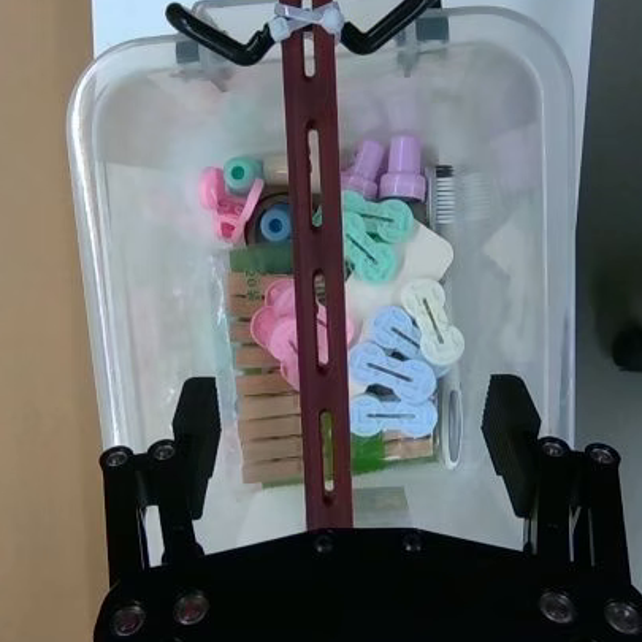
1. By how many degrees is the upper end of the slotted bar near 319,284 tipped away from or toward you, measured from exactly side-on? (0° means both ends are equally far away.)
toward me by 11°
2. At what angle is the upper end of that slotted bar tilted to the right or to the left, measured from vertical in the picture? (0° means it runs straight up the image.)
to the left by 3°
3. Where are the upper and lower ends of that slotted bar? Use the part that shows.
306,28 and 331,527
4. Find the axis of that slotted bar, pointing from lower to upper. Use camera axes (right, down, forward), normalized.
x=-0.05, y=-0.97, z=-0.22
